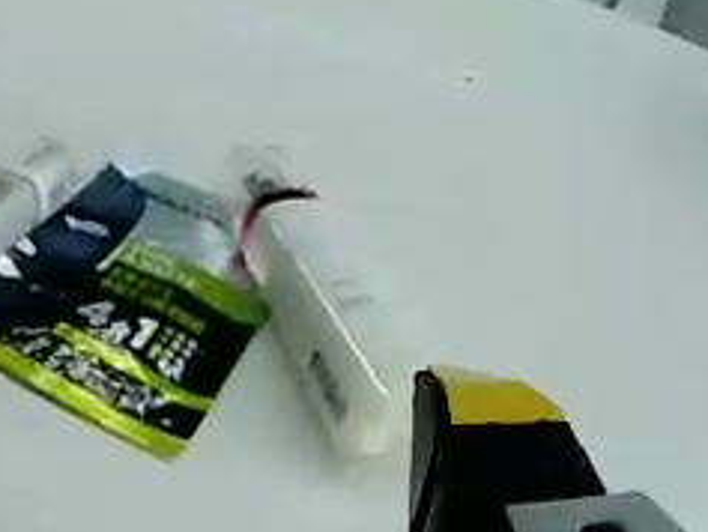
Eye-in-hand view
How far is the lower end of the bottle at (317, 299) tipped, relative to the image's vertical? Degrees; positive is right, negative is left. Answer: 26
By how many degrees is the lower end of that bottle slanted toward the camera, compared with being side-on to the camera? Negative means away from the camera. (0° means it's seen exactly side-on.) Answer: 37
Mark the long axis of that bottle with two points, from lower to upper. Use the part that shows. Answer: (385, 448) and (240, 150)
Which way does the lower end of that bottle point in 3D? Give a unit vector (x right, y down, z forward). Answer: (0.42, 0.70, -0.58)
